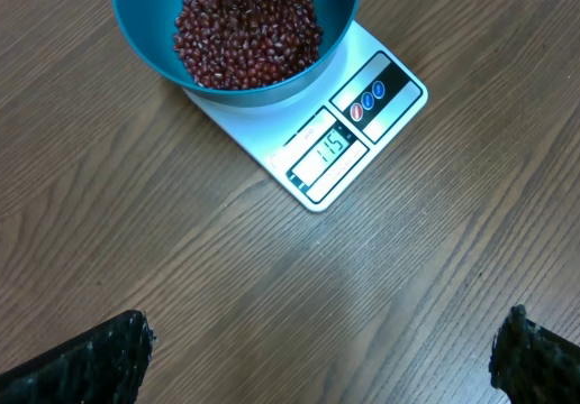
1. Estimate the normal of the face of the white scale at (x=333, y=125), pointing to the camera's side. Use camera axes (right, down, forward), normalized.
[-0.02, -0.08, -1.00]
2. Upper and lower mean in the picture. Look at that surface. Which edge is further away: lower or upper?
the upper edge
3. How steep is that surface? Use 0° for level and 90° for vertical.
6 degrees
